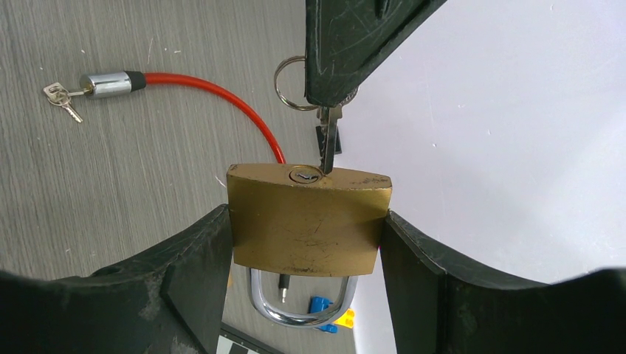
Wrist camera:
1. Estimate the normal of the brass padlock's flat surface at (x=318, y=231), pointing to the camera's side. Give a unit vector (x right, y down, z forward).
[0.08, 0.44, -0.90]
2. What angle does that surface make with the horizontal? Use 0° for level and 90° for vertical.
60°
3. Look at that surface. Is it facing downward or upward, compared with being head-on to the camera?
downward
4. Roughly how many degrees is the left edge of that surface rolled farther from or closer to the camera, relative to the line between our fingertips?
closer to the camera by 5°
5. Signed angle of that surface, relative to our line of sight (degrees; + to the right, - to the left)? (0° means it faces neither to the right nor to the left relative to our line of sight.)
6
